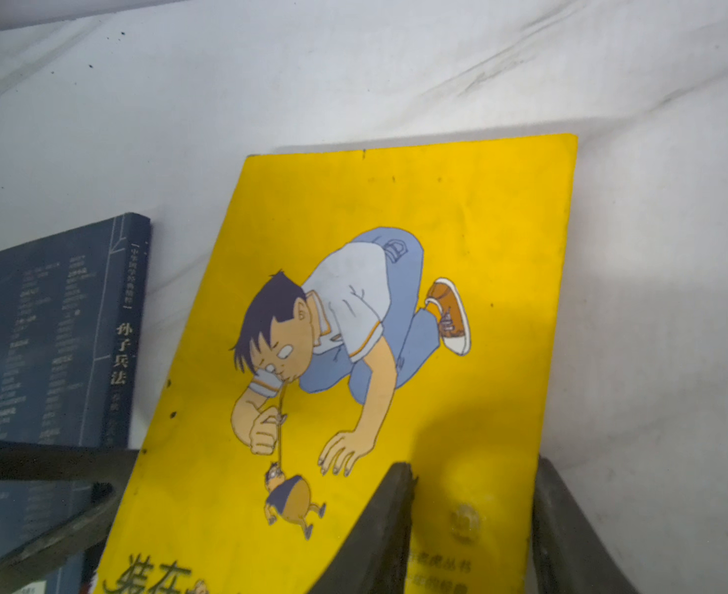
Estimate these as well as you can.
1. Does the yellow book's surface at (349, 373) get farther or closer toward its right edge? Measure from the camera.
Closer
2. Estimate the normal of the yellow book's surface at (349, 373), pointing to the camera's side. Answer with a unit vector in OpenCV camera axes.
(-0.54, -0.24, -0.81)
